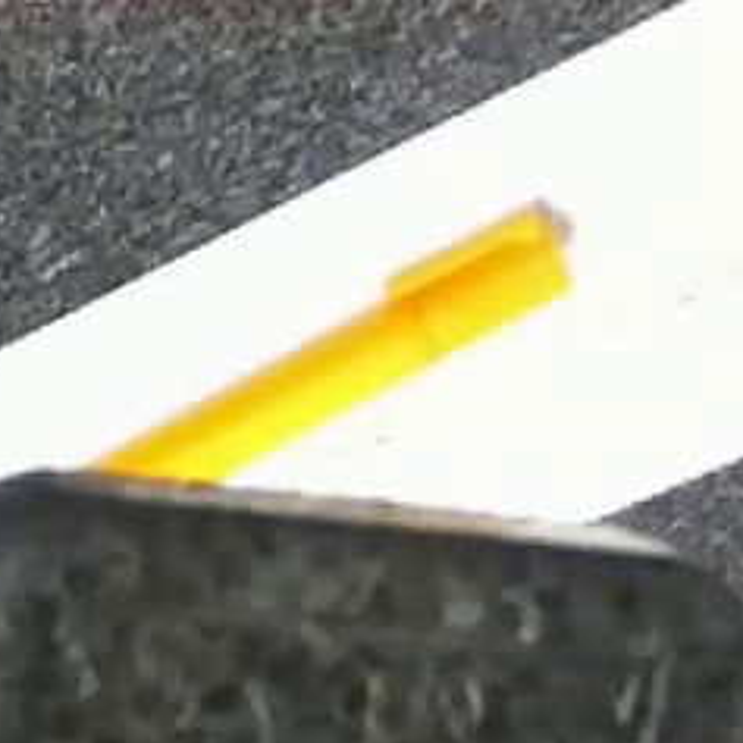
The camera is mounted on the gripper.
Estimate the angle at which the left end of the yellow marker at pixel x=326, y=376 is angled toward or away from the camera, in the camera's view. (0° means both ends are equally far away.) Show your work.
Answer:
Ends: left x=103, y=501; right x=569, y=239
Axis, right to left (right, down, forward): x=-0.88, y=0.45, z=0.15
Result: 10 deg away
